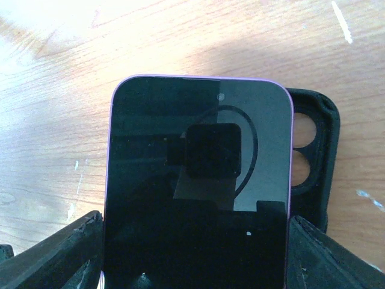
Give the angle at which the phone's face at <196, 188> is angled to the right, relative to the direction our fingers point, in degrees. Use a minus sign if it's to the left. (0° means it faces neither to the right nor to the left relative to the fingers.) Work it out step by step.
Normal (right, down, forward): x=-0.03, y=0.00, z=-1.00
Fingers: x=0.01, y=-0.47, z=0.88
Result: 0
